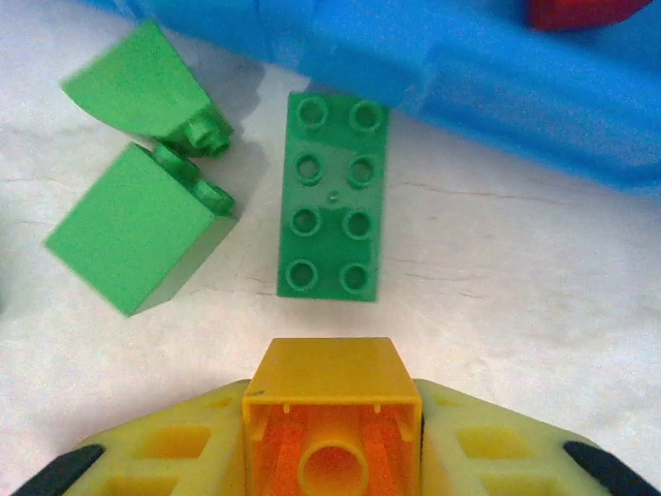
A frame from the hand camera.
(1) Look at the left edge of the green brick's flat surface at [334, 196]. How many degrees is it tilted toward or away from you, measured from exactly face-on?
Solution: 0 degrees
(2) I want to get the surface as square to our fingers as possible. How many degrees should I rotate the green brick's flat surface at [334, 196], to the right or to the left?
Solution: 0 degrees
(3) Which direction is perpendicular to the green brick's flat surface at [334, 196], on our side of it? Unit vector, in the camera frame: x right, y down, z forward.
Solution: x=-0.01, y=0.00, z=-1.00
